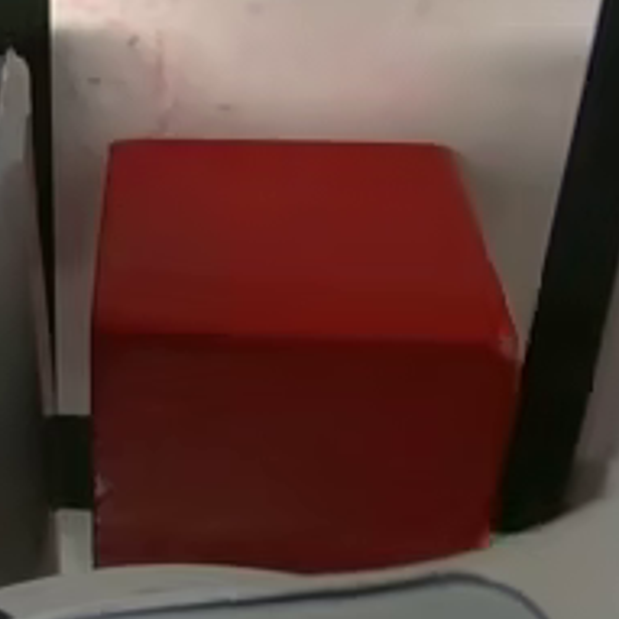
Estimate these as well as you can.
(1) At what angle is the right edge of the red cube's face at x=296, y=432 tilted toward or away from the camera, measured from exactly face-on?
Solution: away by 2°
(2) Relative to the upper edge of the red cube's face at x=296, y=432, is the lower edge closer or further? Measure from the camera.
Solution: further
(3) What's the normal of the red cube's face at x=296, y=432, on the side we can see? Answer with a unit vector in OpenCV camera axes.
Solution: (0.04, 0.51, -0.86)
